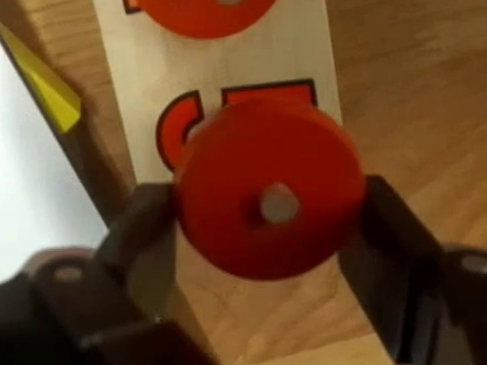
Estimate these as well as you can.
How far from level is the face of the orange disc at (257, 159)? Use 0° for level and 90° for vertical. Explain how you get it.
Normal (right, down, forward): x=0.12, y=0.32, z=-0.94
Up: x=0.19, y=0.41, z=-0.89
Result: 7 degrees.
